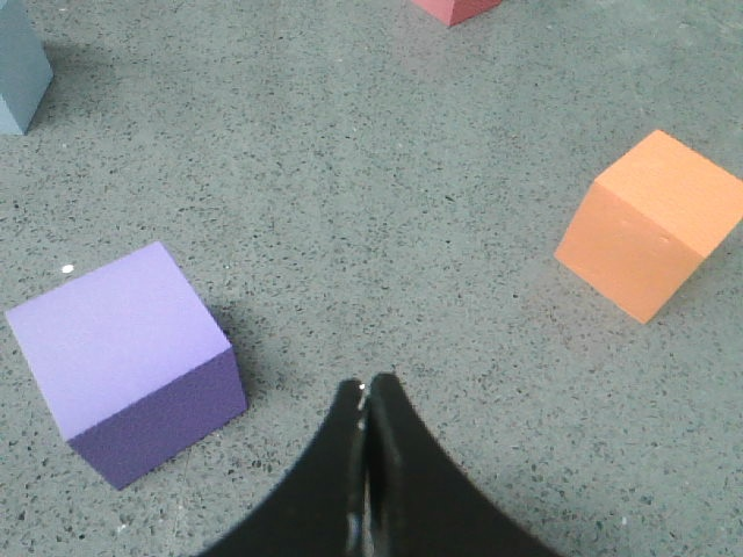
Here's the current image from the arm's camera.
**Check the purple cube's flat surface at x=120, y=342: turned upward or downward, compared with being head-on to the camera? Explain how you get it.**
Normal (right, down, forward): [0.10, -0.56, -0.83]
Result: upward

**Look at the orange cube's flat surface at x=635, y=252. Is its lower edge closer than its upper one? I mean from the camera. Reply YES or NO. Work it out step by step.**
Normal (right, down, forward): [-0.74, 0.52, -0.43]
Result: NO

